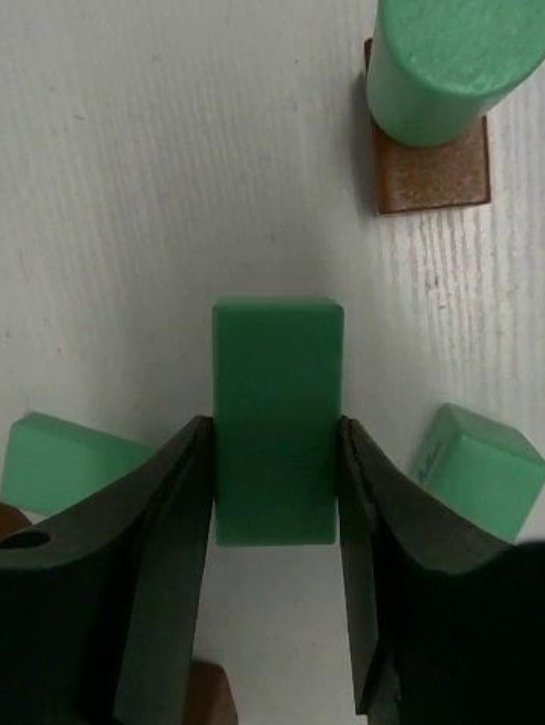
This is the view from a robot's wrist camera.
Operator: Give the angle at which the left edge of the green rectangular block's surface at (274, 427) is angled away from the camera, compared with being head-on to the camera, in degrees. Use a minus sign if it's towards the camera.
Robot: -1
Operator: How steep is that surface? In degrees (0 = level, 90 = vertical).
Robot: 8 degrees.
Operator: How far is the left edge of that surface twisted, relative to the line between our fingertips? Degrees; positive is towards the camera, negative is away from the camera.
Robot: 4
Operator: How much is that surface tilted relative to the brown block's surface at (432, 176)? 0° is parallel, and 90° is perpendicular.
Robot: 8 degrees.
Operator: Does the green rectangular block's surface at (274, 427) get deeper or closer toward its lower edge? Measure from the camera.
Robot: Deeper.
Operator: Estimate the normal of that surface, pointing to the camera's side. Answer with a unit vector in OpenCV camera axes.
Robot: (0.02, 0.21, -0.98)
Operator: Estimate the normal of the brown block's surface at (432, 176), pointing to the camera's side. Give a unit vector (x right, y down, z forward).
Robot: (-0.13, 0.21, -0.97)
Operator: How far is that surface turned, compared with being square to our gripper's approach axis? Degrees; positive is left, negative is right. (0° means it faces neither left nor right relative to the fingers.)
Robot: 6
